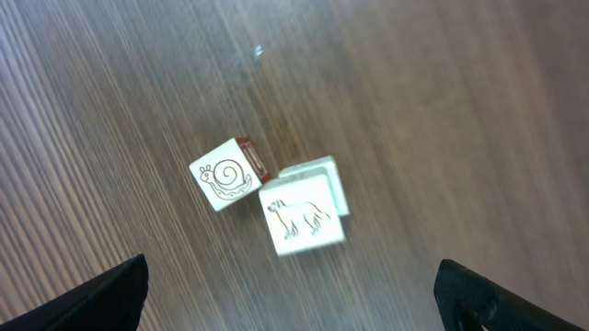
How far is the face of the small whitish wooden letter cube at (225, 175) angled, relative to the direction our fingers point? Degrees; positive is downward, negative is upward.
-17

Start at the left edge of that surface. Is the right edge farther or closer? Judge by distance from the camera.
closer

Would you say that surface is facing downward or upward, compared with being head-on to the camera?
downward

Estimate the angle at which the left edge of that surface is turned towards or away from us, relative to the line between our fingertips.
away from us by 5 degrees

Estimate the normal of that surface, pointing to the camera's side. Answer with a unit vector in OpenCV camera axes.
[-0.08, 0.14, -0.99]

